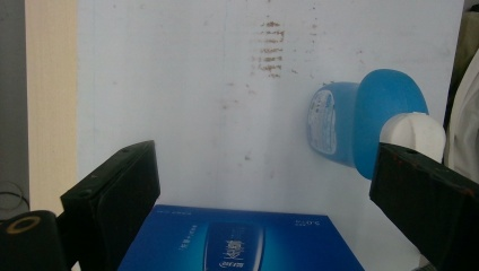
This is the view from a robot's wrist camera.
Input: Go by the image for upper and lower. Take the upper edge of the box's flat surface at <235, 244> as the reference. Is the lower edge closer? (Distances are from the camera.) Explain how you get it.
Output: Normal (right, down, forward): (0.06, -0.99, -0.11)
Result: yes
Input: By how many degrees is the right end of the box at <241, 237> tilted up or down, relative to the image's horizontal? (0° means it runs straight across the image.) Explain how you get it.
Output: Ends: right <358, 240>; left <125, 233>
Result: down by 2 degrees
